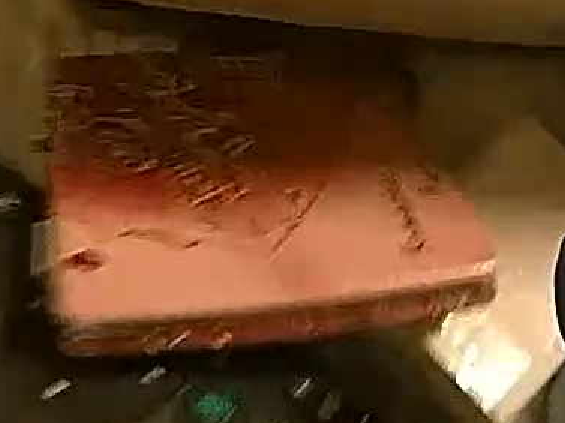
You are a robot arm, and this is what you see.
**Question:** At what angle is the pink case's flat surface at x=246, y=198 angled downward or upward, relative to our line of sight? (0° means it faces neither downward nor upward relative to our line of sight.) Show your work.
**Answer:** Normal (right, down, forward): (0.11, -0.72, -0.68)
Result: 47 degrees up

